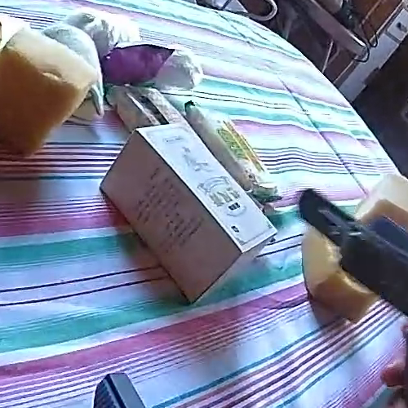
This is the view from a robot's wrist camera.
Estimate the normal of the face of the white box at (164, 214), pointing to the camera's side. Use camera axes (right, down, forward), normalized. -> x=-0.46, y=0.19, z=-0.87
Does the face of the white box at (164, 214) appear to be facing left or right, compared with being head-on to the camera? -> left
